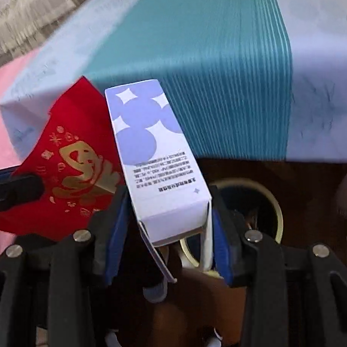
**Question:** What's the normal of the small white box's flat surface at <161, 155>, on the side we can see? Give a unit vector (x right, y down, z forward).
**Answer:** x=0.08, y=-0.49, z=-0.87

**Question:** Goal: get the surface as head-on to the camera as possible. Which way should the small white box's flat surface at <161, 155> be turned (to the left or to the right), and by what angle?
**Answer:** turn it 3 deg left

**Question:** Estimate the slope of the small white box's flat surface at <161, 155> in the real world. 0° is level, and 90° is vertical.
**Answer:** 25 deg

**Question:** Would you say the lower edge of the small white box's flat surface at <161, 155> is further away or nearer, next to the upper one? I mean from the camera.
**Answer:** nearer

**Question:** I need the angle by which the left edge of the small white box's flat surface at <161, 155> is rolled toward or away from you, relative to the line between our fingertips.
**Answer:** 3 deg toward

